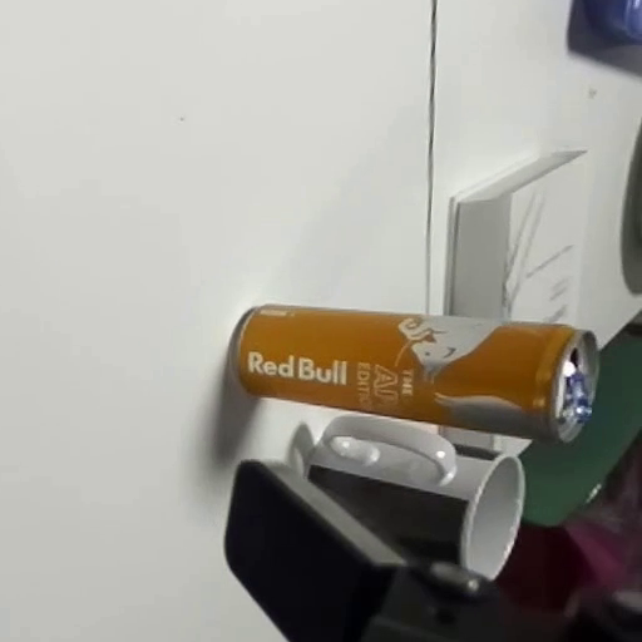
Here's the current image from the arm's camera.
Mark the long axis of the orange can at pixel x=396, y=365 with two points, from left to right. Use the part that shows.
x=233, y=341 and x=594, y=394
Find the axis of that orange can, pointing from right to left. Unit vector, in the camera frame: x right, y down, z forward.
x=-0.90, y=-0.14, z=0.41
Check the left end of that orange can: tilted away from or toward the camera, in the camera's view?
away
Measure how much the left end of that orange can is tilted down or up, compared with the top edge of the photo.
8° up
